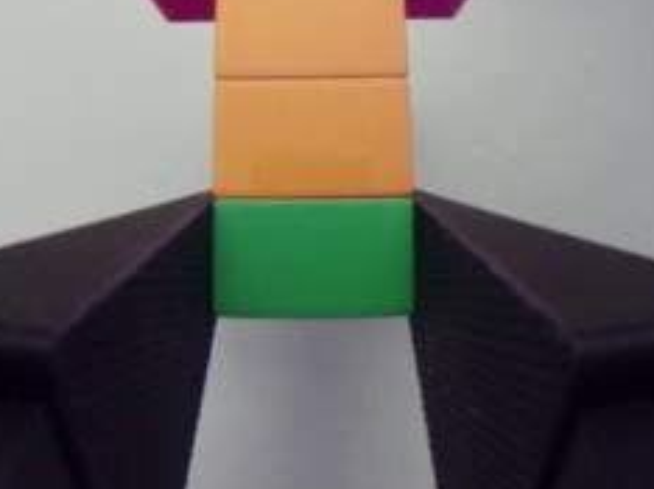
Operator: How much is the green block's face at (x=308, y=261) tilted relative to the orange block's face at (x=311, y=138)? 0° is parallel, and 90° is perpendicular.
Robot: 1°
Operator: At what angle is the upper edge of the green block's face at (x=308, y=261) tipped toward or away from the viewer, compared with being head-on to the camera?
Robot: 4° toward
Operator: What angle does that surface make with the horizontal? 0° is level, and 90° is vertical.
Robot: 7°
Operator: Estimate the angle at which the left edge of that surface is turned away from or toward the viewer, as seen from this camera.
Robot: 1° away
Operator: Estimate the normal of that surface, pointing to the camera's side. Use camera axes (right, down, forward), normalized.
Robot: x=0.00, y=0.05, z=-1.00
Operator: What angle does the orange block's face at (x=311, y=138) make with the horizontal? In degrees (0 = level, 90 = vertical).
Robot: 7°
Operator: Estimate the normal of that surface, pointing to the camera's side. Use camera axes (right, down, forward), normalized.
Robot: x=0.01, y=0.03, z=-1.00
